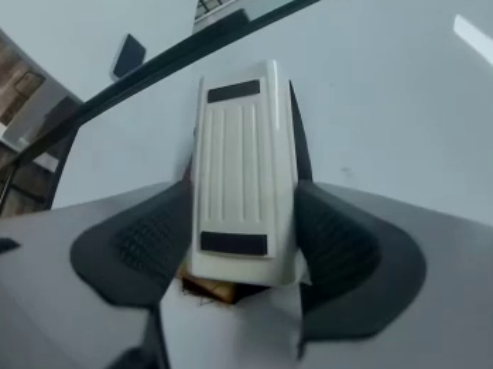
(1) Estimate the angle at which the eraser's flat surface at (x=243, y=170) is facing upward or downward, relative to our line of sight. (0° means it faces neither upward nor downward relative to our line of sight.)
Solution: upward by 5°
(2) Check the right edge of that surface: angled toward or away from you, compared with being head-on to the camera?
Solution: toward me
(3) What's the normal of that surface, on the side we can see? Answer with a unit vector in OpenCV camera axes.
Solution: (-0.28, -0.03, -0.96)
